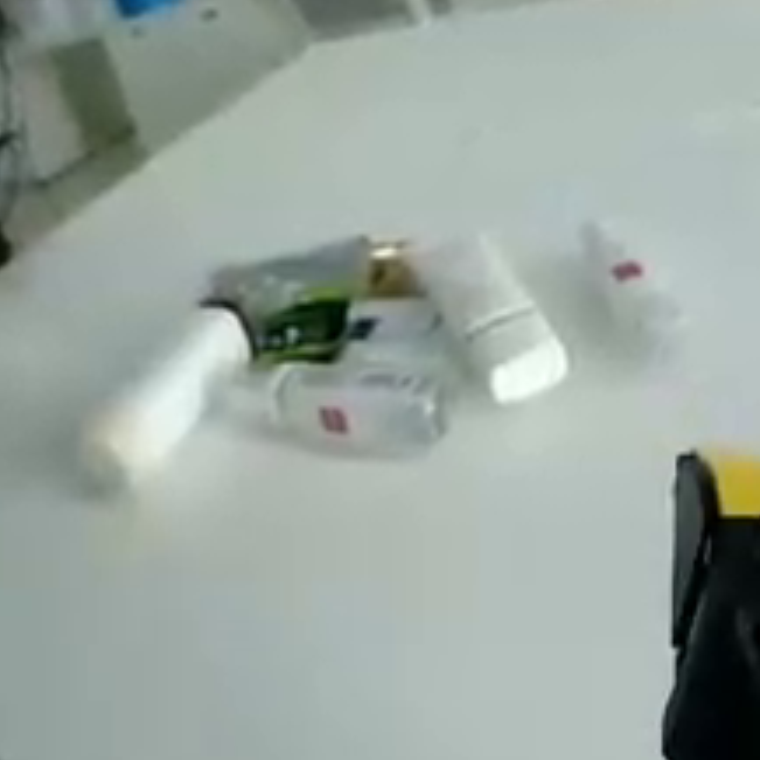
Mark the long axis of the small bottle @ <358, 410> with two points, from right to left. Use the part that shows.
<447, 420> and <269, 397>
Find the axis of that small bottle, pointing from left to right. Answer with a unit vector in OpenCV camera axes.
(0.88, 0.09, -0.46)
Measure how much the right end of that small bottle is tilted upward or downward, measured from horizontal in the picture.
Downward by 7°
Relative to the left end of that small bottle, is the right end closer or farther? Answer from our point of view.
Closer
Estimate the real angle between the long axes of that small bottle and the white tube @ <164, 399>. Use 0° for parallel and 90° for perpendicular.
89°
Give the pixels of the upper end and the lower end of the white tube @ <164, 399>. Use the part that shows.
<236, 316> and <91, 481>
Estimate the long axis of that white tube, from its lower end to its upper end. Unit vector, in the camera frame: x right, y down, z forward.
(0.38, -0.67, 0.64)
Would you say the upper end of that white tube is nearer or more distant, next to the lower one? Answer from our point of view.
More distant
